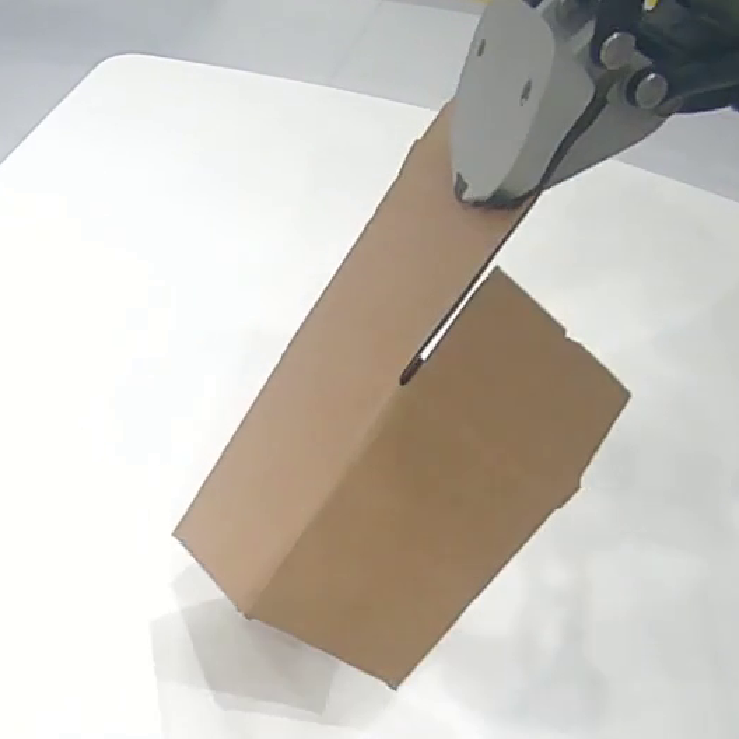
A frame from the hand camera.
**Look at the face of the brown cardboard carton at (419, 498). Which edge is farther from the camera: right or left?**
right

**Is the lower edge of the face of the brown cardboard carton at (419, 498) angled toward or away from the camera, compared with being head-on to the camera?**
away

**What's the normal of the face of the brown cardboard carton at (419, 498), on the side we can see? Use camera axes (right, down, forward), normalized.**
[0.47, 0.16, -0.87]

